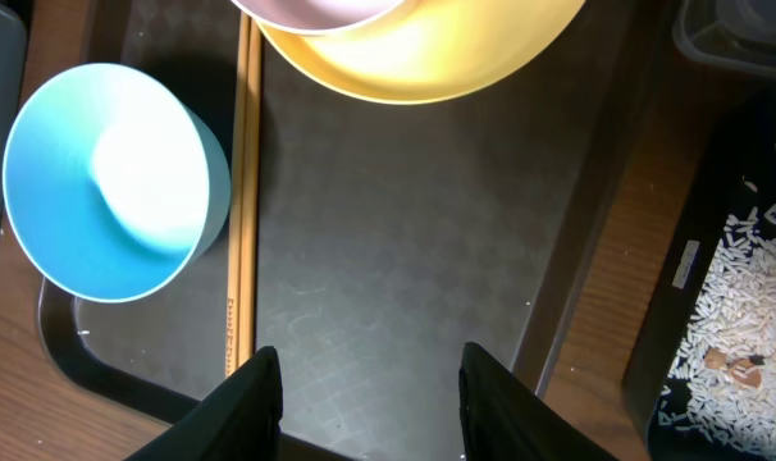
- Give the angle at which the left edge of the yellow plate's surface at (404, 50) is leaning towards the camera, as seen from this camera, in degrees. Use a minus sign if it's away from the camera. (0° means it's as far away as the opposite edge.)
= -5
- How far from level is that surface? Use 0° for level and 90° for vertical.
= 2 degrees
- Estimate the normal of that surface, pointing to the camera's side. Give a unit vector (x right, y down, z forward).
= (-0.12, 0.05, -0.99)
